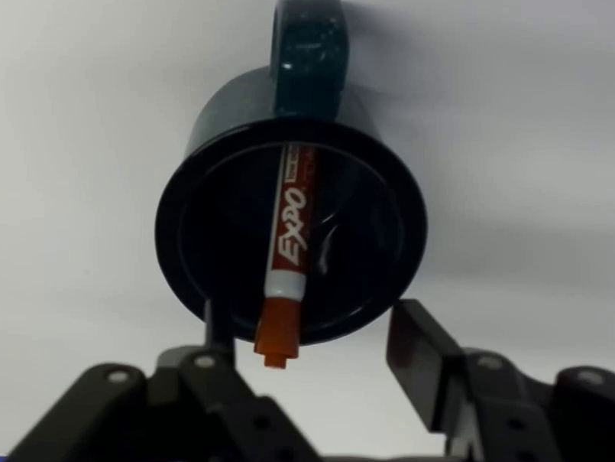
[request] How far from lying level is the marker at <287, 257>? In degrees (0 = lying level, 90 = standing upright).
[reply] 45 degrees
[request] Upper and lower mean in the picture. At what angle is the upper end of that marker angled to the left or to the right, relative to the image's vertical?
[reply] 8 degrees right
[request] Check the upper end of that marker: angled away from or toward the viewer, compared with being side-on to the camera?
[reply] away
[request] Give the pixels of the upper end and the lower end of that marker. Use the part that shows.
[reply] <302, 145> and <272, 367>
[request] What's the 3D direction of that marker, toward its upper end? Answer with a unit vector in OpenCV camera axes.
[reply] x=0.11, y=-0.95, z=0.27
